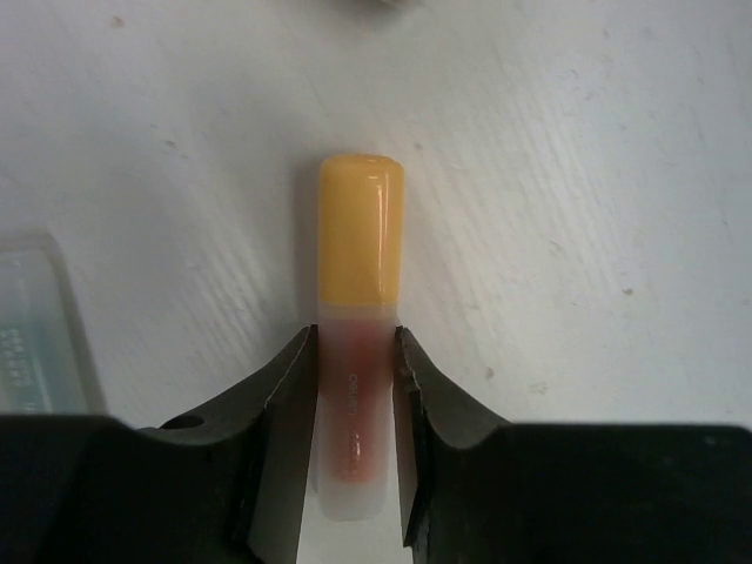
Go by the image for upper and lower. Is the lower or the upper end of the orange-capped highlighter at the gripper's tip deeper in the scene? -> the lower end
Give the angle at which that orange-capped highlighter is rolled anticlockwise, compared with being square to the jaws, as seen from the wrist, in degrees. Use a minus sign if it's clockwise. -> -2
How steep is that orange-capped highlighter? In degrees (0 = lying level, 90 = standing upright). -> 0 deg
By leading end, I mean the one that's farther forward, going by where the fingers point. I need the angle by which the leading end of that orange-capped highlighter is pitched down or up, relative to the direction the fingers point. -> 53 deg up
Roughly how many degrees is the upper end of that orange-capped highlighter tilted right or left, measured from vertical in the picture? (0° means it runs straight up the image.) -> 2 deg right
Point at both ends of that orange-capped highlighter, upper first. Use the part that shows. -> (362,155) and (352,520)
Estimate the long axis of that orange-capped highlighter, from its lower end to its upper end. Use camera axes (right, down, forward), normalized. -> [0.04, -0.97, -0.23]
